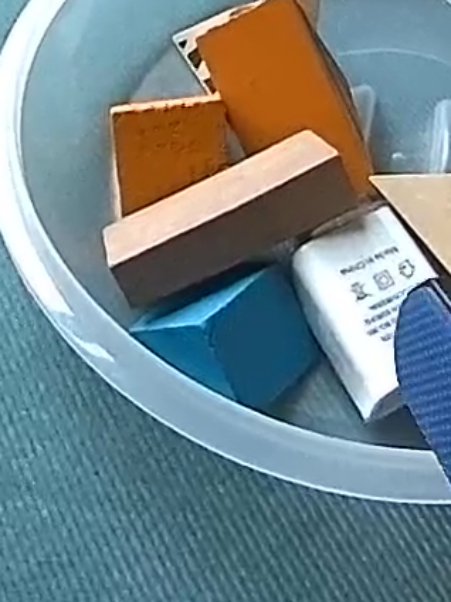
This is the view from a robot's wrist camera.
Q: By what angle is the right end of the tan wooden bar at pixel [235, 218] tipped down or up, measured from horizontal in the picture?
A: up by 26 degrees
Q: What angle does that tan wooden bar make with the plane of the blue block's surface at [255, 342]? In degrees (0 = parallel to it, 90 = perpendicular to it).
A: 40 degrees
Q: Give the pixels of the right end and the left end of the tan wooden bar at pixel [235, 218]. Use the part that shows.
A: [356, 155] and [112, 276]
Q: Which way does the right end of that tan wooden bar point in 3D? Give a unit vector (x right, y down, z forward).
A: (0.90, -0.43, -0.02)
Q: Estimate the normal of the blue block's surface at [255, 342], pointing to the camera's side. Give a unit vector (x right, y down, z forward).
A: (0.65, -0.10, -0.75)
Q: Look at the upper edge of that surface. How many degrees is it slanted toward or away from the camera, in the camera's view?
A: away from the camera by 5 degrees
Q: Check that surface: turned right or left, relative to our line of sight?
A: right
